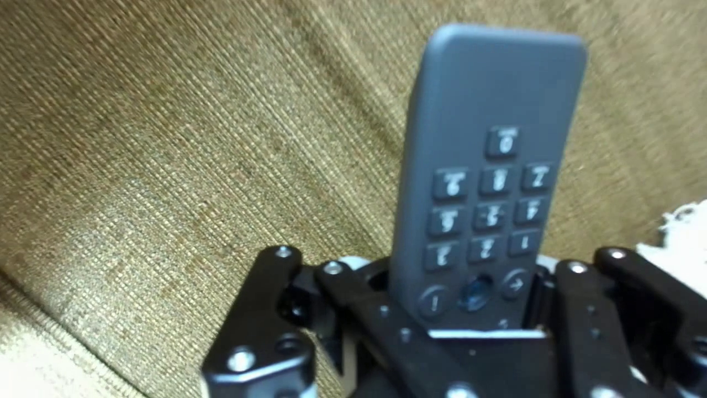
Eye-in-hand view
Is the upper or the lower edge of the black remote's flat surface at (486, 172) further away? lower
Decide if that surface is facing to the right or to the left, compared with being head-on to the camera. right
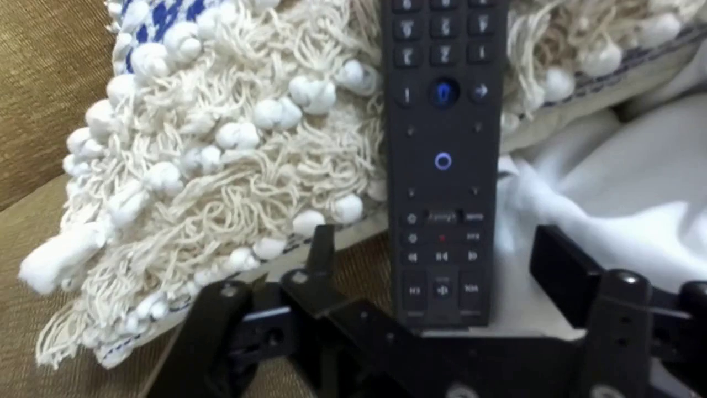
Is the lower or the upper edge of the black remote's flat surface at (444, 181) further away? lower
